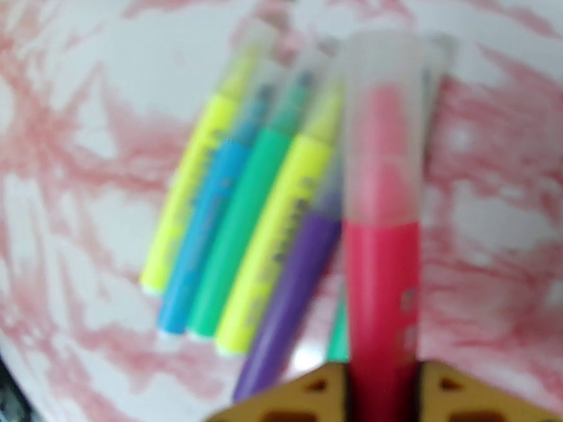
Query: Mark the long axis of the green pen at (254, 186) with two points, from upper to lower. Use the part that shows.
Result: (323, 37) and (198, 337)
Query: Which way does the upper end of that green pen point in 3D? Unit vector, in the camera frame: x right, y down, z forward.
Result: (0.39, -0.91, -0.11)
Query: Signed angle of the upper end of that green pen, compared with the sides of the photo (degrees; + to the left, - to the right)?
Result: -23
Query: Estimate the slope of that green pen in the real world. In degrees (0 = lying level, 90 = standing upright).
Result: 4°.
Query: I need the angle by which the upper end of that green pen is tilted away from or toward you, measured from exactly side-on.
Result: Toward by 6°.
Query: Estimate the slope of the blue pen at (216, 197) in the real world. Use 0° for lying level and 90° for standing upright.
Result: 3°.
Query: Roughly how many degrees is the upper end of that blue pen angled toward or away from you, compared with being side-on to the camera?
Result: Toward by 12°.
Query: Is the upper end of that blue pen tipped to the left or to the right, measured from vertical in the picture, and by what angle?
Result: Right by 22°.
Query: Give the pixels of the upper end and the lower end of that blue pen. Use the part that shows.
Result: (277, 63) and (167, 332)
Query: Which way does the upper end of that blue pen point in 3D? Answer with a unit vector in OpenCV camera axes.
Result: (0.40, -0.90, -0.15)
